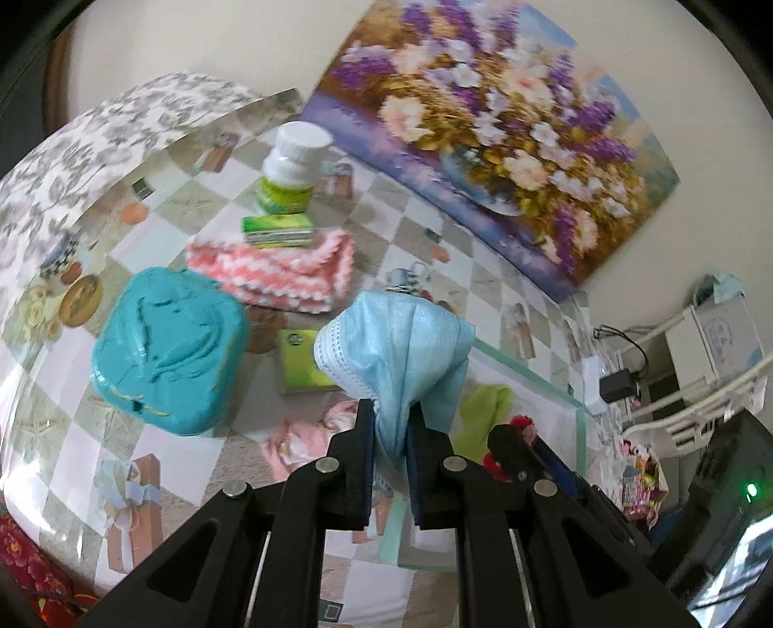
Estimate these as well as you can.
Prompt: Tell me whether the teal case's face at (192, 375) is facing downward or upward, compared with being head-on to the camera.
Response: upward

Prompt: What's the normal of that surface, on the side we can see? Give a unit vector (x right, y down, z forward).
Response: (0.52, -0.39, -0.76)

